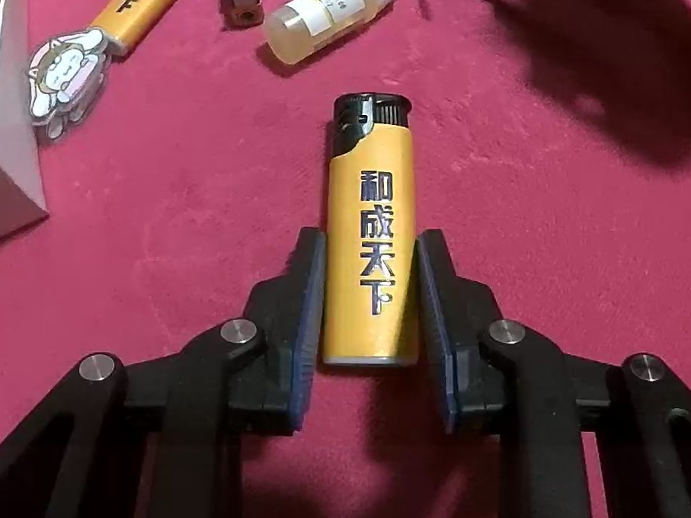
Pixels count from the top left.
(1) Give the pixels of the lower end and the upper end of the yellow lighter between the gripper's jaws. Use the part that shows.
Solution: (368, 365) and (370, 93)
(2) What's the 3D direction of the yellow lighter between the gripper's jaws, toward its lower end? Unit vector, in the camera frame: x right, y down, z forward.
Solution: [-0.03, 0.95, -0.32]
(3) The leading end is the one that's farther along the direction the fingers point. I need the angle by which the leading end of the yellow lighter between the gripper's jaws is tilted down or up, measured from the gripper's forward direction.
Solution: up by 41°
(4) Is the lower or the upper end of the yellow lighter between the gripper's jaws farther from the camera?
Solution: upper
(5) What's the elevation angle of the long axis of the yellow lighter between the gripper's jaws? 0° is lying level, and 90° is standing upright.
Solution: 1°
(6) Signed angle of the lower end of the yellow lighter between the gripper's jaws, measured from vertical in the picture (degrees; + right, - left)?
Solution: 0
